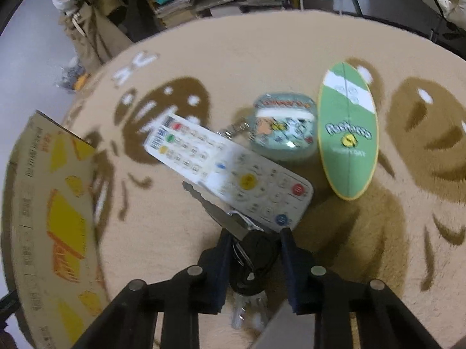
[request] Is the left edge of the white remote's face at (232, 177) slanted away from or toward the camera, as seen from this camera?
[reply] away
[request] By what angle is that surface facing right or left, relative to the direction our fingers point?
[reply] left by 10°
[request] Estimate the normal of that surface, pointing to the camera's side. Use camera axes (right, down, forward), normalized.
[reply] (-0.26, -0.19, -0.95)
